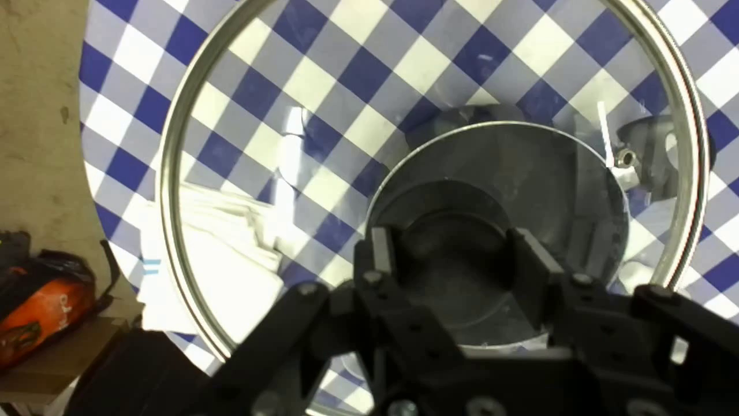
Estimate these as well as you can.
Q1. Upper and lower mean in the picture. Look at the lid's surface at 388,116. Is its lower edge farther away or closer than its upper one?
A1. farther away

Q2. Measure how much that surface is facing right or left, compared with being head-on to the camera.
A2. left by 2°

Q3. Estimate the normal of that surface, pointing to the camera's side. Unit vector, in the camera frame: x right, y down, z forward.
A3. (-0.07, 0.42, -0.91)

